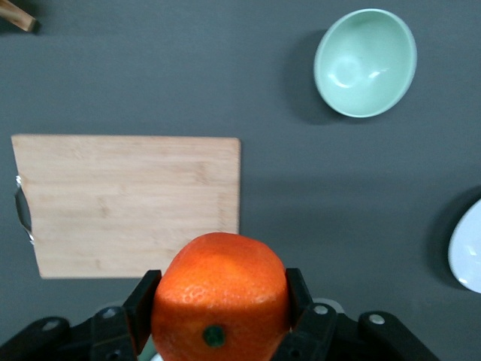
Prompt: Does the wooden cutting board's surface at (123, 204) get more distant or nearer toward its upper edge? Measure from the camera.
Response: nearer

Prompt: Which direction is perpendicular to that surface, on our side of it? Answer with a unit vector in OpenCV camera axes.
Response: x=0.05, y=0.29, z=-0.96

